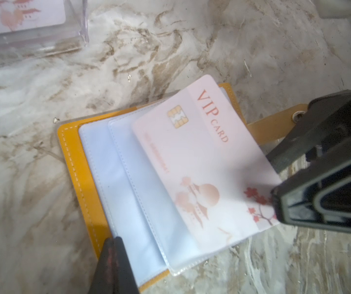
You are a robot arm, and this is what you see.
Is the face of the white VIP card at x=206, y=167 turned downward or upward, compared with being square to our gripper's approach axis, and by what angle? 32° up
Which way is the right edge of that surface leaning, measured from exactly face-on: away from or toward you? away
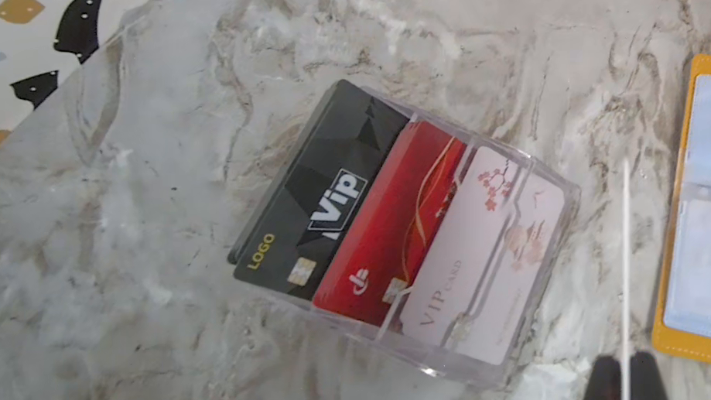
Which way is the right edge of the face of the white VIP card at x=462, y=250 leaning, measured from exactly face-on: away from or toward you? away
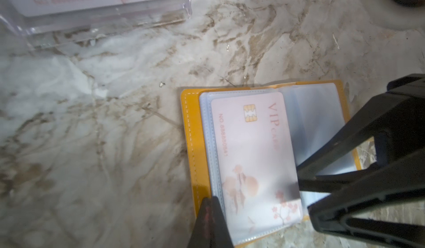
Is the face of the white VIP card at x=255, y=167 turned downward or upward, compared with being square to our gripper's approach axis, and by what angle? 33° up
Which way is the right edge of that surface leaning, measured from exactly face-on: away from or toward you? away
